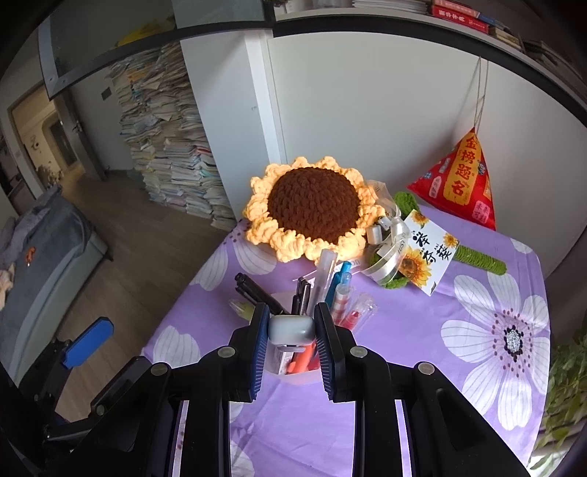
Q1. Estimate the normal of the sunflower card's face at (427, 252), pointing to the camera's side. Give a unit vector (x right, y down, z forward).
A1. (-0.10, -0.57, -0.82)

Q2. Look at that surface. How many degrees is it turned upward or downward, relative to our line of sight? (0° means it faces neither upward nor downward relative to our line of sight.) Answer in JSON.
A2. {"direction": "up", "degrees": 34}

